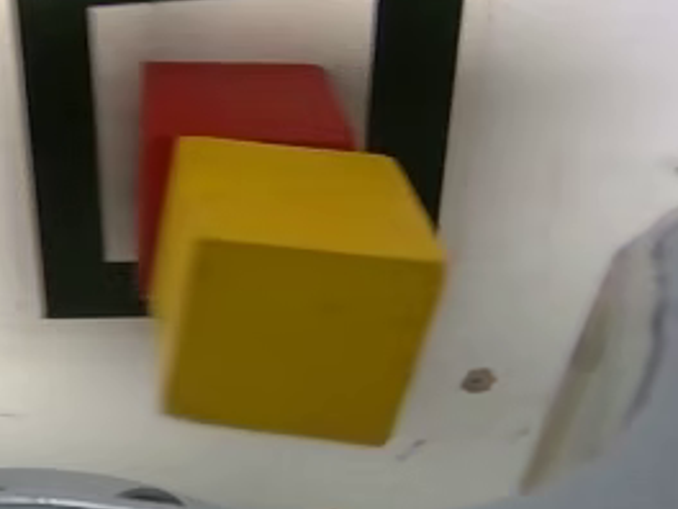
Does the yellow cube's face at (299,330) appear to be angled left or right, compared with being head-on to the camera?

right

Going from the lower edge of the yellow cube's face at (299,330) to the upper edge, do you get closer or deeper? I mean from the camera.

closer

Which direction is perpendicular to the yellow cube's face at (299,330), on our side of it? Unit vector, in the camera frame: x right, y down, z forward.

x=0.18, y=0.53, z=-0.83

